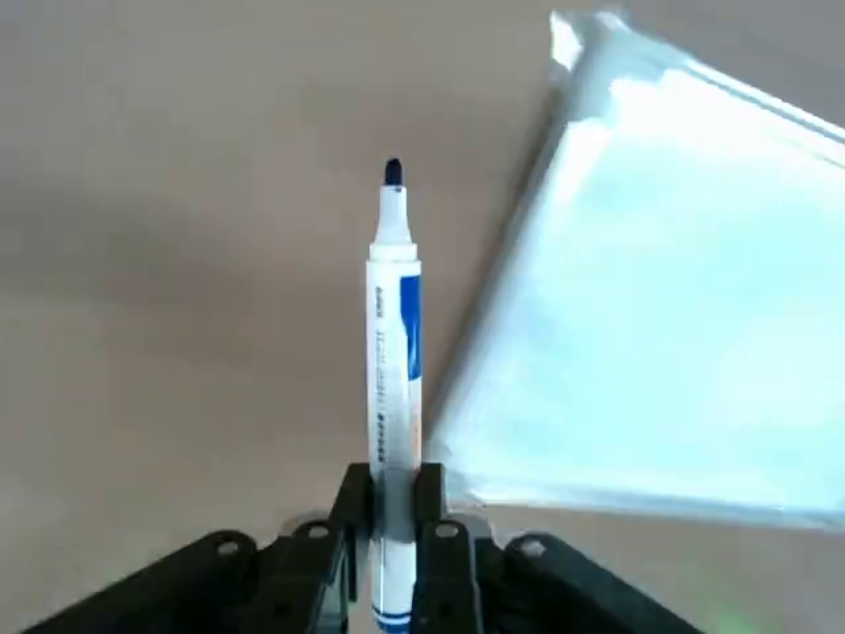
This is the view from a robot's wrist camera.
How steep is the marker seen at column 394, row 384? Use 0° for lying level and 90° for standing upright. 20°
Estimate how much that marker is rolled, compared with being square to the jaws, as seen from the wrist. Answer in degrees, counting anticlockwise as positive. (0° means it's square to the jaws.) -1
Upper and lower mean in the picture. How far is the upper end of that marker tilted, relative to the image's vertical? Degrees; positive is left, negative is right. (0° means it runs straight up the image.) 0
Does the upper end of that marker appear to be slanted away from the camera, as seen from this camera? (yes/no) No
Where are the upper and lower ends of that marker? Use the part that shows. column 393, row 159 and column 395, row 633
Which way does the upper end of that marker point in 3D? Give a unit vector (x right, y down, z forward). [0.00, -0.99, -0.14]
